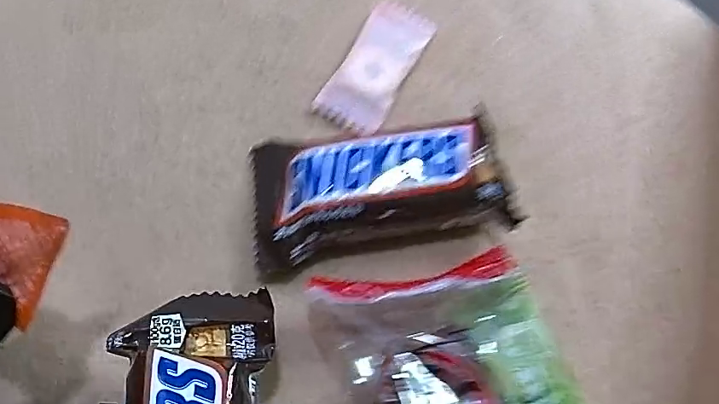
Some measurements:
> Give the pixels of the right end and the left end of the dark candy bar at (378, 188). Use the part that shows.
(510, 164) and (246, 216)
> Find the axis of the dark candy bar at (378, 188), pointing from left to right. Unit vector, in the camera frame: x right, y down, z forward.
(0.98, -0.20, -0.01)
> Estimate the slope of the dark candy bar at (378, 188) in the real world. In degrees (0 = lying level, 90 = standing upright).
4°
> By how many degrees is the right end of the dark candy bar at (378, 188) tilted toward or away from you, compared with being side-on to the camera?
2° away
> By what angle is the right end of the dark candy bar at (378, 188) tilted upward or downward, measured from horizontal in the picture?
11° up
